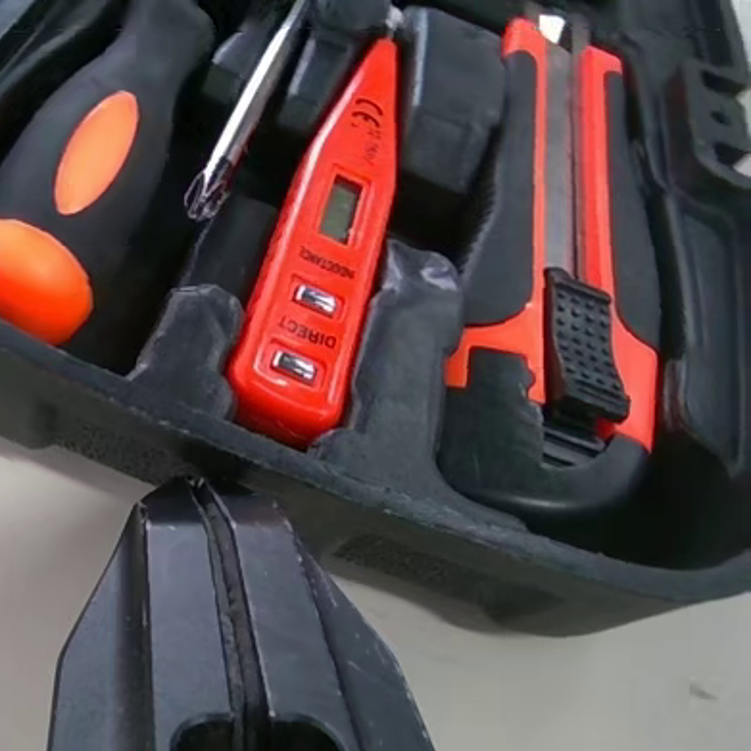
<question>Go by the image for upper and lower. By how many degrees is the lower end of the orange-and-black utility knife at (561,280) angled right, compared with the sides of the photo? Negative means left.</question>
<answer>-2</answer>
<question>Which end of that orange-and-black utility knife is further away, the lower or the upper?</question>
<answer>Upper</answer>
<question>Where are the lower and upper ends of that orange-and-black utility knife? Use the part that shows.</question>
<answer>(551,524) and (572,2)</answer>
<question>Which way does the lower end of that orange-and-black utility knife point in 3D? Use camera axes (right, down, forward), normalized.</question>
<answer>[-0.13, 0.75, -0.65]</answer>
